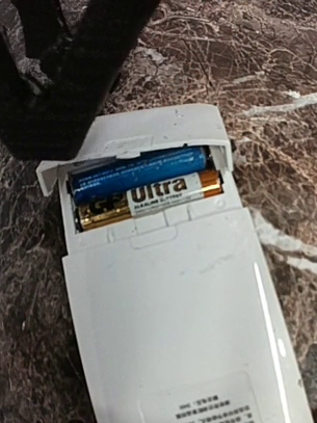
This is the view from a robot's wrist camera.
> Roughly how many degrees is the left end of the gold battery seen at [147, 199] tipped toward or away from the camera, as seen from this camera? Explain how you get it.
Ends: left [75, 221]; right [220, 179]
Axis, right to left (right, down, forward): x=-0.96, y=0.28, z=0.05
Result: Away from the camera by 4°
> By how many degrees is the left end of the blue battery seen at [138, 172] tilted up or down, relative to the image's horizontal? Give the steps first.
Ends: left [70, 191]; right [206, 155]
Result: Down by 15°
